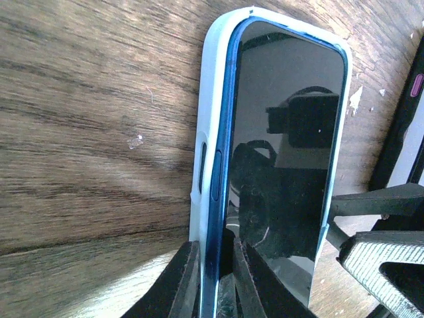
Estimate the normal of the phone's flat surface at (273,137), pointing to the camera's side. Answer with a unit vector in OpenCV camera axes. [0.57, 0.21, -0.80]
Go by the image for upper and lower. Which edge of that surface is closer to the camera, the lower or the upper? upper
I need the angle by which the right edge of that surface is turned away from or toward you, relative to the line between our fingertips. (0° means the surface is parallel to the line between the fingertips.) away by 35°
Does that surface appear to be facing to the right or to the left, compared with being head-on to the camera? right
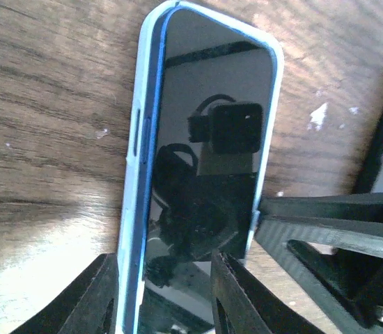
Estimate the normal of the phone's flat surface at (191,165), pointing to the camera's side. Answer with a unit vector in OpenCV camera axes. [0.54, 0.20, -0.82]
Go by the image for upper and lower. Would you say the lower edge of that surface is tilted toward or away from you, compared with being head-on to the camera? away
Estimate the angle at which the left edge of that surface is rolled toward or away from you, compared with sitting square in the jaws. toward by 27°
